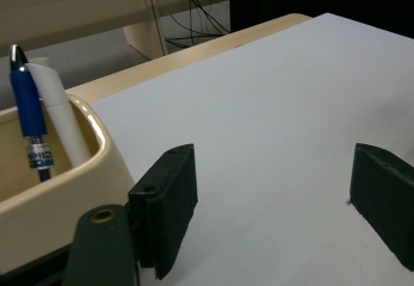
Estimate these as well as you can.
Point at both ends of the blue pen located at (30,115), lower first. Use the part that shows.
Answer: (45,180) and (14,44)
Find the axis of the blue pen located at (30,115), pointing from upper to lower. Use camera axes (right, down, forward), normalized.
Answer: (0.18, 0.98, 0.03)
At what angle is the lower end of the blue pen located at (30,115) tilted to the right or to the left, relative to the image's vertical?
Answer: To the right by 13°.
